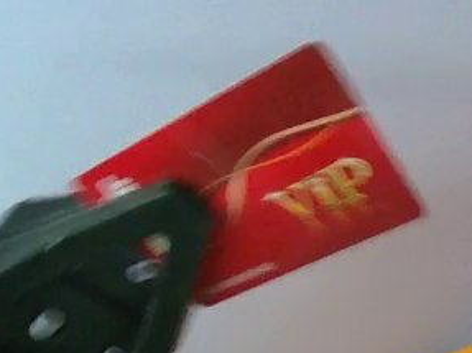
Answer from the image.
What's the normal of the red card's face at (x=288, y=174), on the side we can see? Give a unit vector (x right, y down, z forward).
x=-0.29, y=0.47, z=-0.83
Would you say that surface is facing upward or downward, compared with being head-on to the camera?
downward
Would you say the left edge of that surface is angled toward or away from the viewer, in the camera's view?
away from the viewer
